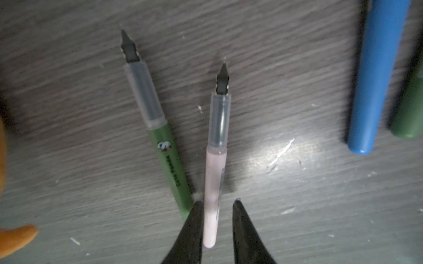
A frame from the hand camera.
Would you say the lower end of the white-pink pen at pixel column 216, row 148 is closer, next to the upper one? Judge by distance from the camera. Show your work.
Ends: lower column 208, row 248; upper column 224, row 62
Axis, upper to lower (right, down, forward): (-0.07, 0.92, 0.38)
Result: no
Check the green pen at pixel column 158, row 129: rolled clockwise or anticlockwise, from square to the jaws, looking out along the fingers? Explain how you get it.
Ends: upper column 122, row 29; lower column 190, row 216
Axis, lower to upper (right, down, forward): (-0.24, -0.90, -0.36)
Fingers: (0.02, -0.48, 0.88)
Result: anticlockwise
